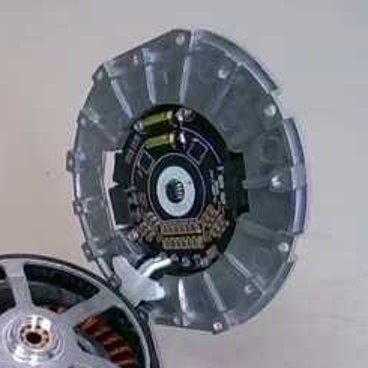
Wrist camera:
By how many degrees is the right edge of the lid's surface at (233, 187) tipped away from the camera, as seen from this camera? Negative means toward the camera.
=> -42
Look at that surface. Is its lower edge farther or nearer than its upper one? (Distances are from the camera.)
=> farther
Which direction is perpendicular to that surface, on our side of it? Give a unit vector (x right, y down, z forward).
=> [-0.69, 0.25, -0.68]
